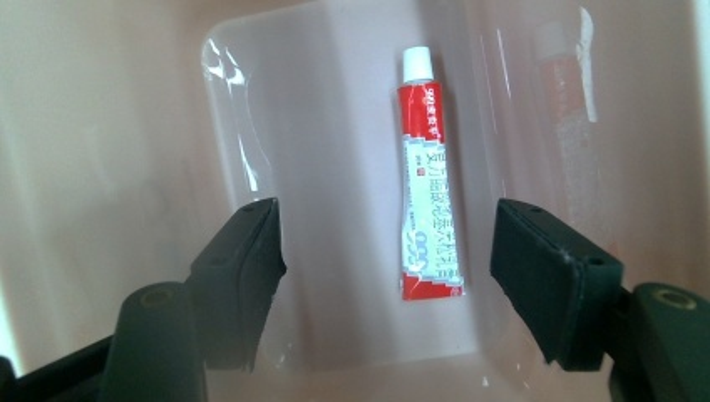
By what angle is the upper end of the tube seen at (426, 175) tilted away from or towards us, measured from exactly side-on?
4° towards
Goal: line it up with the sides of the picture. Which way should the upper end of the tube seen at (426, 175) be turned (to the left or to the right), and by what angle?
Turn it 4° right
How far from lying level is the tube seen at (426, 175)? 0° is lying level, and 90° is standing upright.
0°
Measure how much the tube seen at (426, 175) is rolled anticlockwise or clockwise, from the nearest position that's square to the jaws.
5° anticlockwise
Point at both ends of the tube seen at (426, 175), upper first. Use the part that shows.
(418, 47) and (433, 300)
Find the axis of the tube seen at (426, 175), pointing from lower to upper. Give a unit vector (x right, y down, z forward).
(-0.08, -0.99, -0.11)
